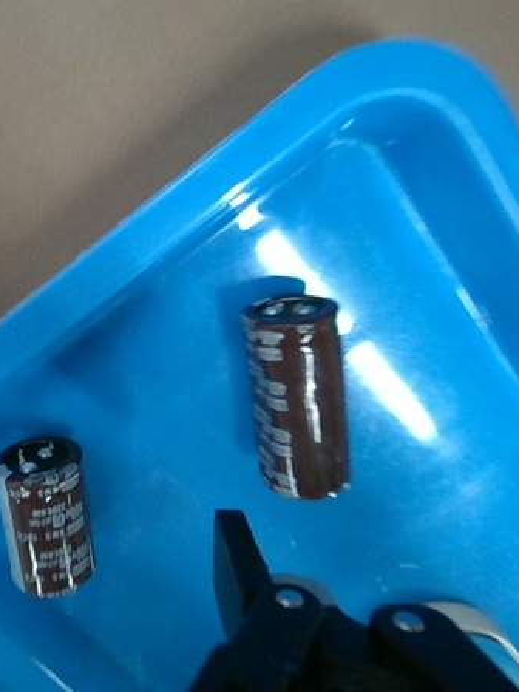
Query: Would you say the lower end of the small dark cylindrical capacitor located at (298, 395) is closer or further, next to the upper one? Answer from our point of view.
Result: further
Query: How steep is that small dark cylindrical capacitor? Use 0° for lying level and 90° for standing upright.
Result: 2°
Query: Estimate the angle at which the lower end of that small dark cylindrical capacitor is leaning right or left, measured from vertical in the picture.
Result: right by 3°
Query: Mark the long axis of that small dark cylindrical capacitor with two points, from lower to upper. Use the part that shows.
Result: (304, 498) and (292, 295)
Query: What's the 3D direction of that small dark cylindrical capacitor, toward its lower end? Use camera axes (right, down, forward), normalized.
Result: (0.07, 0.92, 0.38)
